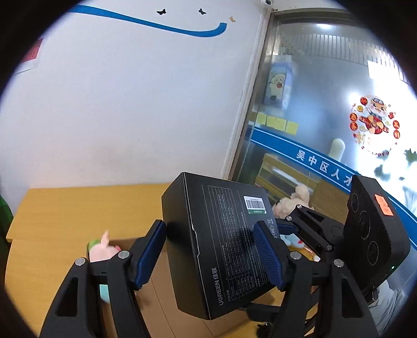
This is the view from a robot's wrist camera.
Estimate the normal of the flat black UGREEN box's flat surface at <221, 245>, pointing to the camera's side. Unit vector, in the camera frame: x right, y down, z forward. [0.54, -0.49, -0.69]
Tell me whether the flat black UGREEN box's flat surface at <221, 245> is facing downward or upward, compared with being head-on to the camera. up
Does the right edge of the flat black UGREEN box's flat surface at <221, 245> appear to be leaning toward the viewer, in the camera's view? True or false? false
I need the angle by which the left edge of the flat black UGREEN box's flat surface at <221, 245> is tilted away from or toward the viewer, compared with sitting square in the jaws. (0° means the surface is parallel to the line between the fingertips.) toward by 32 degrees
